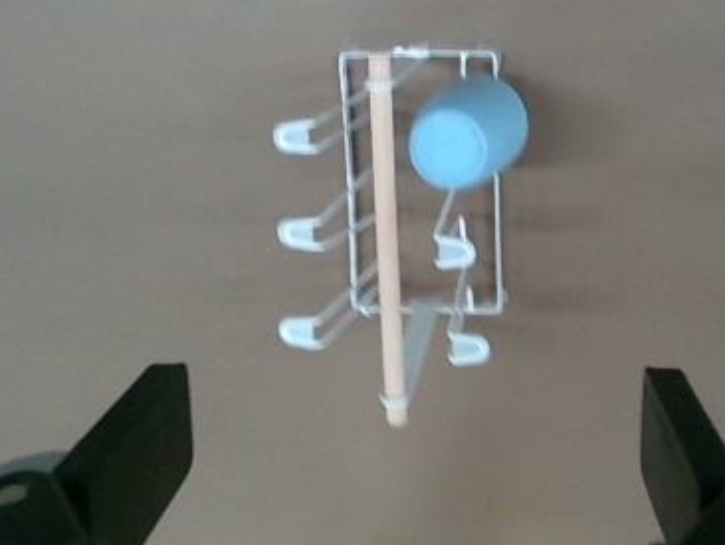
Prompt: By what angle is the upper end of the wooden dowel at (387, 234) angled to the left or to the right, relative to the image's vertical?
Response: 3 degrees to the left.

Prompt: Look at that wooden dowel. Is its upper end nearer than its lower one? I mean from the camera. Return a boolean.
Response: True

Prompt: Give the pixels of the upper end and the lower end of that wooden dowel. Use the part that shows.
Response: (378, 54) and (396, 425)

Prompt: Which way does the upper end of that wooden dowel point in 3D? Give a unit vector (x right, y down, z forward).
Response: (-0.06, -0.93, -0.35)

